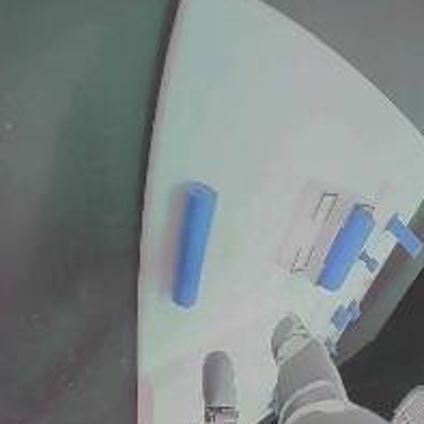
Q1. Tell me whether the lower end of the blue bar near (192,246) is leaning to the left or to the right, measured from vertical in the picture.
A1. left

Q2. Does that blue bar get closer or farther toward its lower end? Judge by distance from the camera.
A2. farther

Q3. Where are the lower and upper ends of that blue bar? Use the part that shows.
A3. (183,307) and (203,184)

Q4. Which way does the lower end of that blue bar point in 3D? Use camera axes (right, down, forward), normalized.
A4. [-0.21, 0.89, 0.41]

